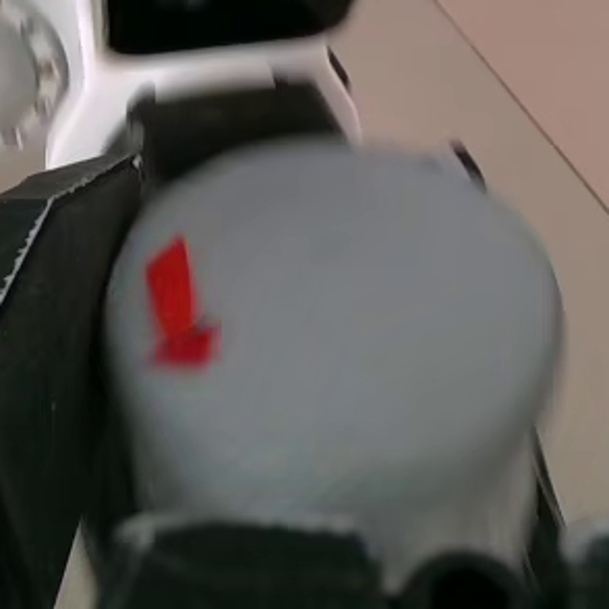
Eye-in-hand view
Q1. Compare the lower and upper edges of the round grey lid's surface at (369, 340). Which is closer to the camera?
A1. the lower edge

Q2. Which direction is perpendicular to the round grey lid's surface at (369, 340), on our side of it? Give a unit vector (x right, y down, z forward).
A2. (-0.03, -0.63, -0.78)

